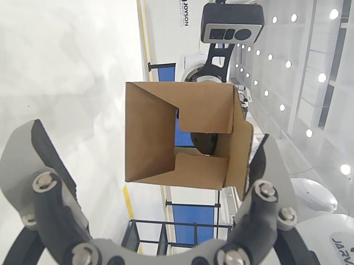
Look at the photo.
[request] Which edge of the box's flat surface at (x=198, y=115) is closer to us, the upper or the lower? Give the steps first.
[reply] Normal (right, down, forward): [-0.11, 0.26, -0.96]
Result: upper
